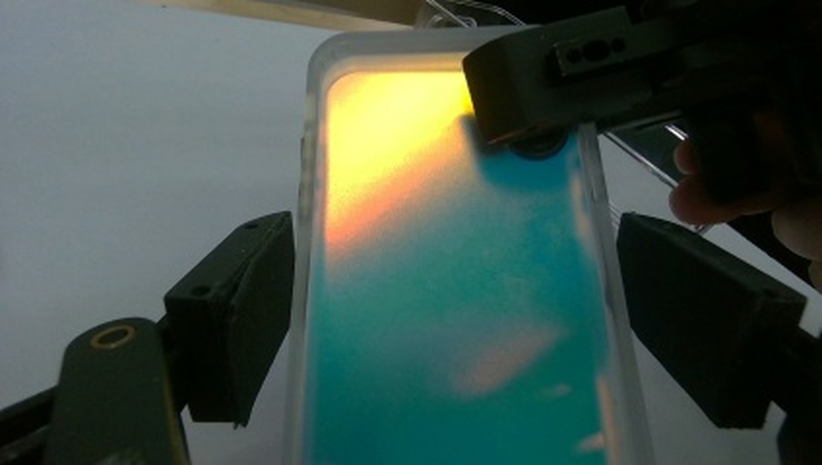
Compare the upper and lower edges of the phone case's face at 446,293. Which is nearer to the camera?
The lower edge.
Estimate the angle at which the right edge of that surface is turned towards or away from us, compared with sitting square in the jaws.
4 degrees towards us.
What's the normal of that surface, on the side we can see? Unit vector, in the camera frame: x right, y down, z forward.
(-0.06, -0.31, -0.95)
